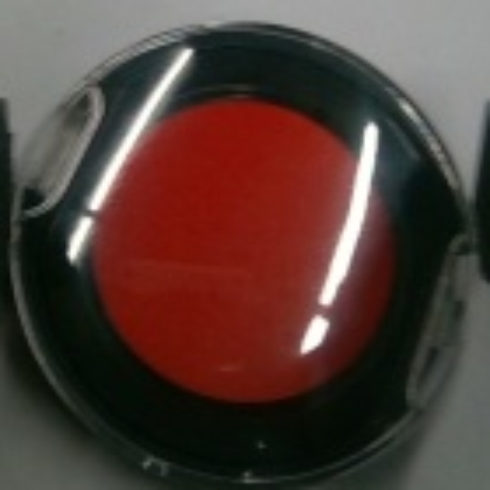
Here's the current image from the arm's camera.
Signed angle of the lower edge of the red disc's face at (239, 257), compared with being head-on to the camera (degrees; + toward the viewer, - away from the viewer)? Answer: 9
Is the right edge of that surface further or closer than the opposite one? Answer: further
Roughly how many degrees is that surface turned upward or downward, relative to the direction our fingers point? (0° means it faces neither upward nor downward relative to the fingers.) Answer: up by 38°
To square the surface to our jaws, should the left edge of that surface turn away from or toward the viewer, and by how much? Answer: turn it away from the viewer by 5°
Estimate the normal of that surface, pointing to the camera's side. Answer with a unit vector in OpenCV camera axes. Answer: (0.17, -0.18, -0.97)
